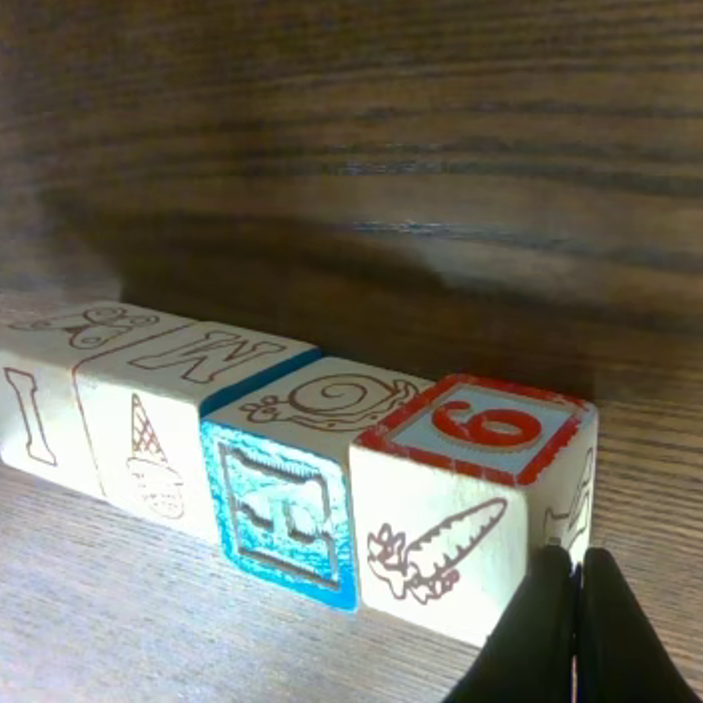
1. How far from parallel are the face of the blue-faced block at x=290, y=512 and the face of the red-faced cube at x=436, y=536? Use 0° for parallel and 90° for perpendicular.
1 degree
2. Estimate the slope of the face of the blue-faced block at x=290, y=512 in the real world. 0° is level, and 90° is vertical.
2 degrees
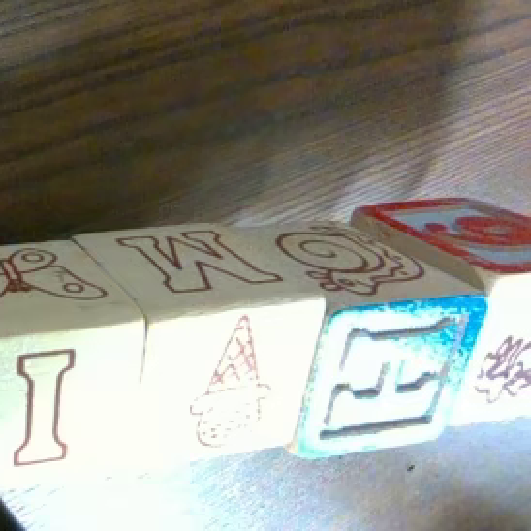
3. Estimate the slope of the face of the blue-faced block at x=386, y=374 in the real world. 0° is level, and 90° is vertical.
13 degrees
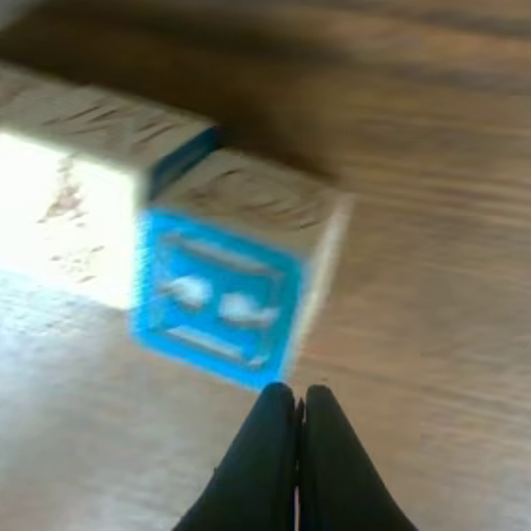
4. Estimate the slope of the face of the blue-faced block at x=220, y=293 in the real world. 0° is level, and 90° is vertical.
3 degrees
